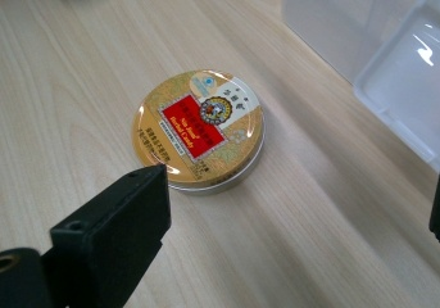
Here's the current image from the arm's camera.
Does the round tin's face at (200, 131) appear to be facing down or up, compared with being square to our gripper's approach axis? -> Up.
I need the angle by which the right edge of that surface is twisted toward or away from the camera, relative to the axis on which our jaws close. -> Toward by 1 deg.
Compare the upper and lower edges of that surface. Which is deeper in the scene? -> Upper.
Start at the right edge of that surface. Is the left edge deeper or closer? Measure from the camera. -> Deeper.
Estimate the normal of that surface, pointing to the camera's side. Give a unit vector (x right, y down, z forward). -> x=-0.18, y=-0.42, z=-0.89
